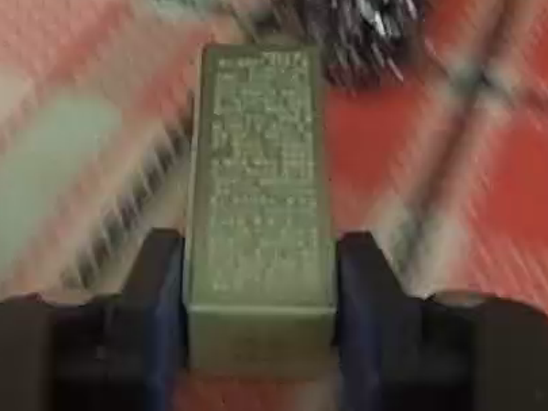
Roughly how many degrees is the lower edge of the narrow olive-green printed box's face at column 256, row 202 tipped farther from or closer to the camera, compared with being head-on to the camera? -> 46° closer
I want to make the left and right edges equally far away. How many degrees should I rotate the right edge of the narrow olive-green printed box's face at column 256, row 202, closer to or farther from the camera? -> Turn it 1° closer to the camera
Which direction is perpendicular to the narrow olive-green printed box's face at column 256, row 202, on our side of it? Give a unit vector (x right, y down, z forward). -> (0.02, -0.71, -0.70)
